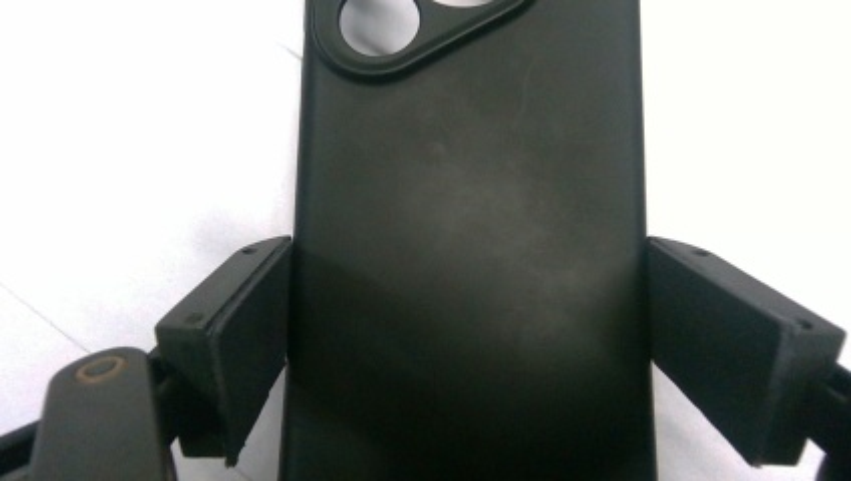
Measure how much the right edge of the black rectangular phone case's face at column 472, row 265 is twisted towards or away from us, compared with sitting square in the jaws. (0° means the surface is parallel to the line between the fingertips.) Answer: Away by 1 deg
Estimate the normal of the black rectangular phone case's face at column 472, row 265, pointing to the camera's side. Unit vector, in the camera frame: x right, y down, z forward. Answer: (0.02, -0.04, -1.00)
